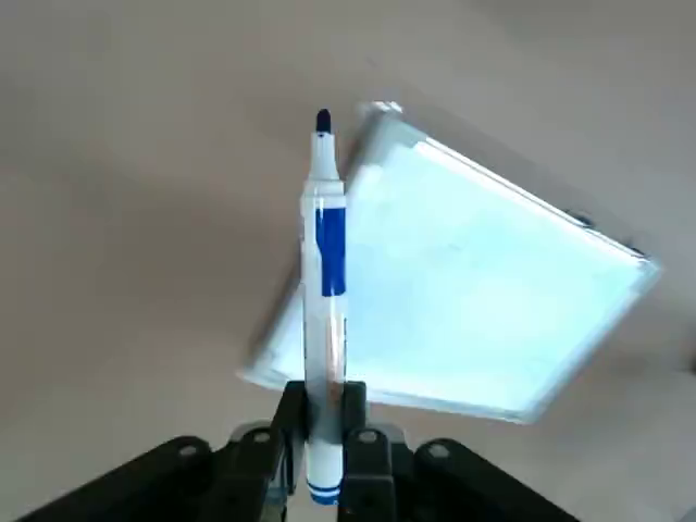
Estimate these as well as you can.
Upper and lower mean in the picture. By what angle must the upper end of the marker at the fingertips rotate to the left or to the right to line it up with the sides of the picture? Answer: 0°
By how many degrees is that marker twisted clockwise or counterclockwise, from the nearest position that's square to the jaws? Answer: 1° clockwise
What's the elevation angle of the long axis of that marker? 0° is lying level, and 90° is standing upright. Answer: 20°
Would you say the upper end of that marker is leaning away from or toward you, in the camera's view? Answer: toward me
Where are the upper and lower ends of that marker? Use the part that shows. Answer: <322, 109> and <325, 504>
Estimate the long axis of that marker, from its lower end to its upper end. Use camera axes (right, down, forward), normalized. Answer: [0.00, -0.99, -0.17]
